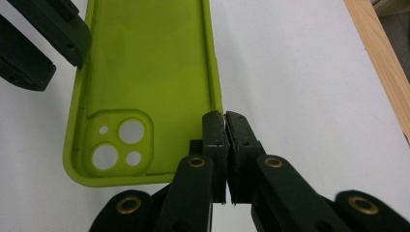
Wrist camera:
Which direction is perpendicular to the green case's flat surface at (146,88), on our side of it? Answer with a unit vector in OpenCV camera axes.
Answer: (0.13, -0.32, -0.94)
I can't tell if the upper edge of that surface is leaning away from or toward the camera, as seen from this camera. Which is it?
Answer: away
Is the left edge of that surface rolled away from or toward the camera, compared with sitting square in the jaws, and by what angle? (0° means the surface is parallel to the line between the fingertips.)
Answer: toward by 7 degrees
